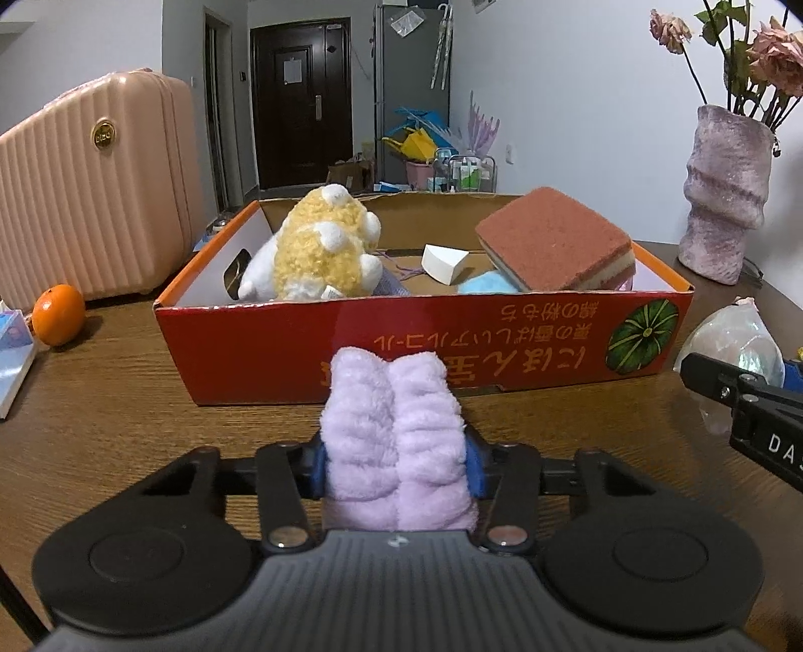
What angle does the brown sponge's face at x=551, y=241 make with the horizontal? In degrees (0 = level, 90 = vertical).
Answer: 33°
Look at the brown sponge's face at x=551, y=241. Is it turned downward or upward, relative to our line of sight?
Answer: Up
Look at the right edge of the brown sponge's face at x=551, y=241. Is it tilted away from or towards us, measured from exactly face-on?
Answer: Towards
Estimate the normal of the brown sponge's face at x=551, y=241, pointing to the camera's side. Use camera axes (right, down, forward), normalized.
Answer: (-0.50, -0.59, -0.64)
